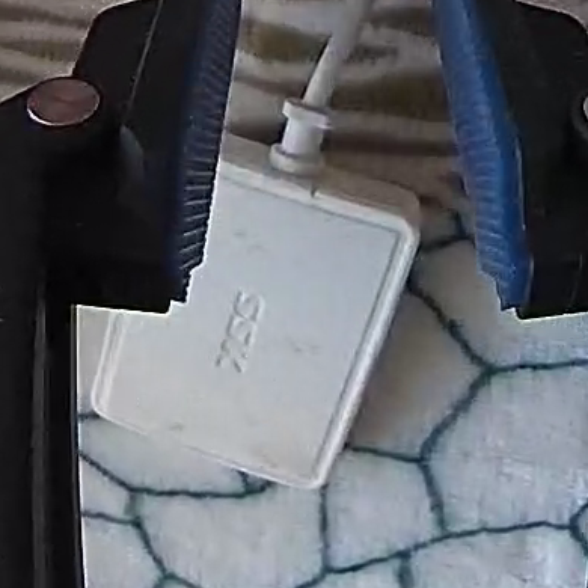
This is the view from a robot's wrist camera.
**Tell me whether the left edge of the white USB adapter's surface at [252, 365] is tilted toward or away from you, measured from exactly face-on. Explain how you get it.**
Normal (right, down, forward): [-0.24, 0.28, -0.93]
Result: Away from me.

